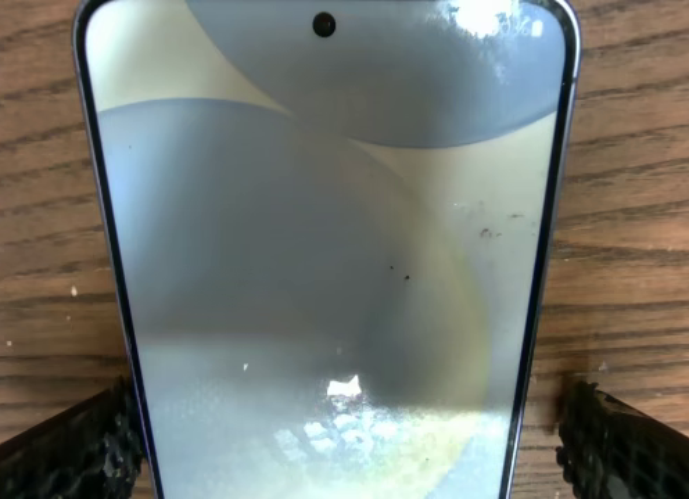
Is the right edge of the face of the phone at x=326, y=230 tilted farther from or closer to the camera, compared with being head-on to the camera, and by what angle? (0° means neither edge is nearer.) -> 4° closer
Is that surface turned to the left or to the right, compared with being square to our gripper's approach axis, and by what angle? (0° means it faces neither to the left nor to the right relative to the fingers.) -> 0°
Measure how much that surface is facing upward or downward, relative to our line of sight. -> 15° down
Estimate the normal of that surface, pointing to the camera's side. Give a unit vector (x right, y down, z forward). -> [-0.03, 0.30, -0.95]
